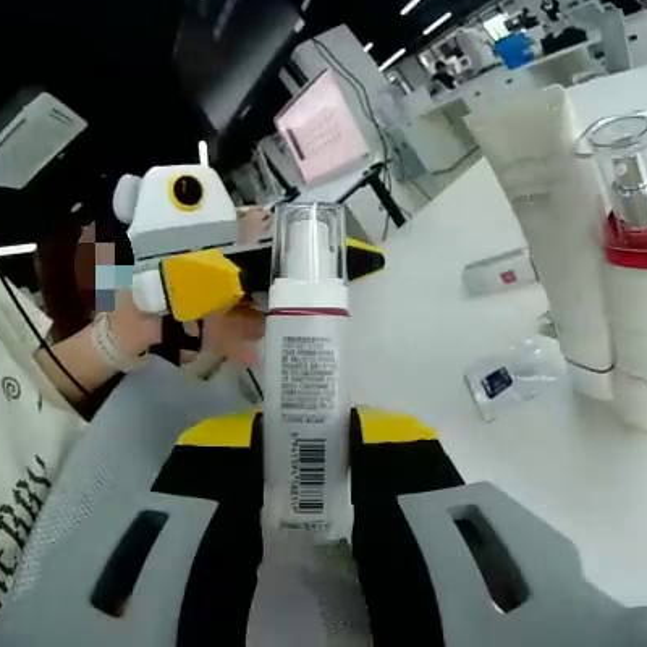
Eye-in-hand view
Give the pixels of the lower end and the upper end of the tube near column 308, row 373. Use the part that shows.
column 306, row 539 and column 309, row 204
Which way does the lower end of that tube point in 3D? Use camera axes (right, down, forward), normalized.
(0.00, 0.99, -0.14)
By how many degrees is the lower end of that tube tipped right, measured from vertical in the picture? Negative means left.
-1
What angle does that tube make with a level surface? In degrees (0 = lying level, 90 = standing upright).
42°
